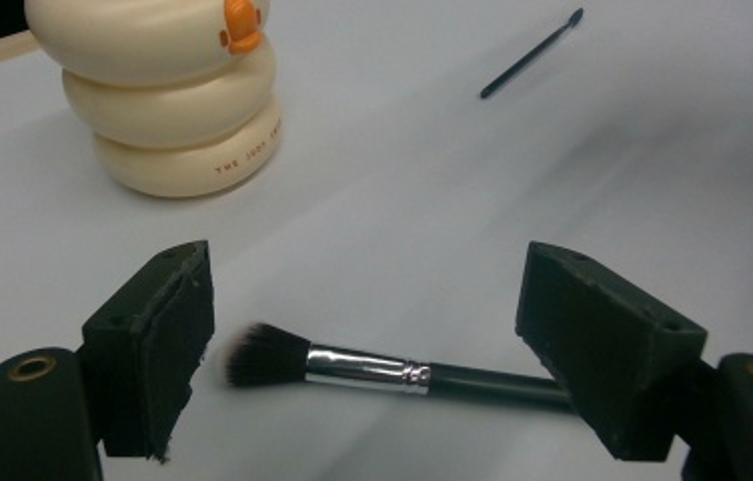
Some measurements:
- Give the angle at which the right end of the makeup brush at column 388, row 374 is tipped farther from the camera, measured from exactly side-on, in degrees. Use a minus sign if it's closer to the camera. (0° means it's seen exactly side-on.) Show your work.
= Ends: right column 571, row 396; left column 226, row 353
Axis, left to right (right, down, forward): (0.99, 0.10, 0.03)
Result: 6
